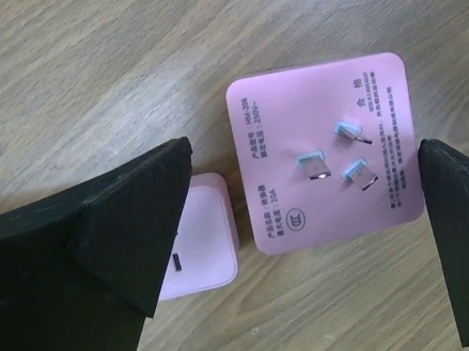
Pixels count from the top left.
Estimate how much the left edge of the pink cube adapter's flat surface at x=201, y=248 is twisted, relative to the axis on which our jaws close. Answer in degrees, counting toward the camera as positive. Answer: 8
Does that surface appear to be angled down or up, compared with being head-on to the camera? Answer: Down
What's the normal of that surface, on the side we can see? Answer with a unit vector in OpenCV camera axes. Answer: x=-0.06, y=0.27, z=-0.96
